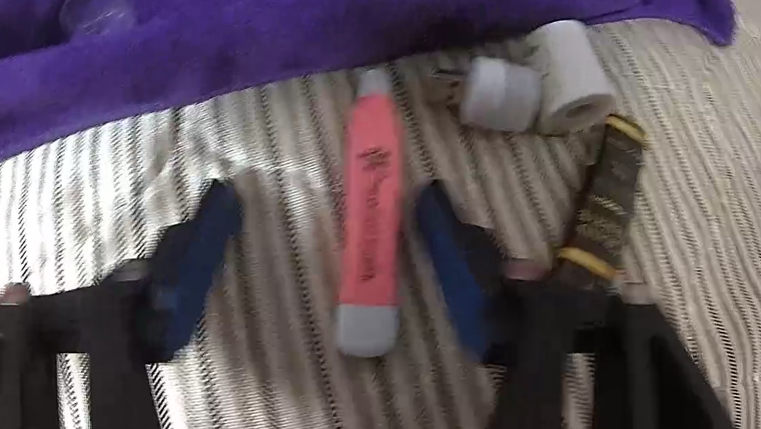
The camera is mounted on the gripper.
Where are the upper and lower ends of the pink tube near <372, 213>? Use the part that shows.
<374, 68> and <366, 357>

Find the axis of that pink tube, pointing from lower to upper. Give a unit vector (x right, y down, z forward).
(0.01, -0.98, 0.21)

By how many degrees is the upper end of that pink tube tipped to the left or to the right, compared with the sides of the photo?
2° to the right.

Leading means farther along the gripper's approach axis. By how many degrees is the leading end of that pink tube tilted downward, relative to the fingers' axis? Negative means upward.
-45

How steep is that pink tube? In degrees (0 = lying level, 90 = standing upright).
4°.

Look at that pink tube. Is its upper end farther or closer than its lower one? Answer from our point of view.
Farther.

